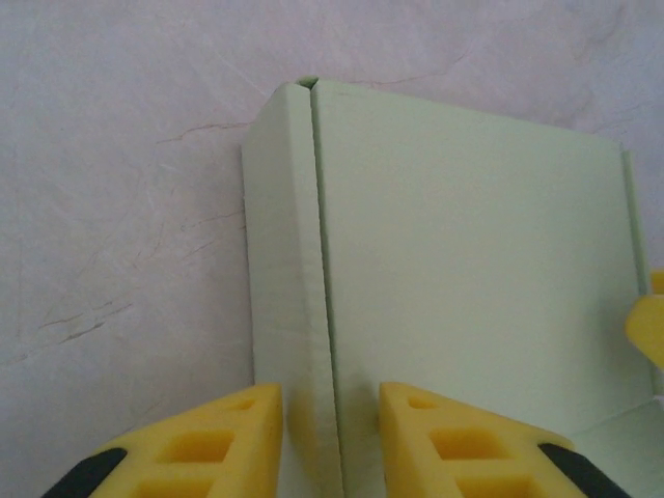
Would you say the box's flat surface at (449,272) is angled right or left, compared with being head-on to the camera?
right
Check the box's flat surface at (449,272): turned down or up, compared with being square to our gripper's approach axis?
up
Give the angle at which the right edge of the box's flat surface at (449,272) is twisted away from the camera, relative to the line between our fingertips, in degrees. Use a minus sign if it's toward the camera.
30
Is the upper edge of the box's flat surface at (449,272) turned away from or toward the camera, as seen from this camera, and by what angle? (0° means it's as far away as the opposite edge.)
away from the camera by 3 degrees
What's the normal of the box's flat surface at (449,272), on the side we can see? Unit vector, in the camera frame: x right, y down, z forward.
[0.51, -0.08, -0.85]
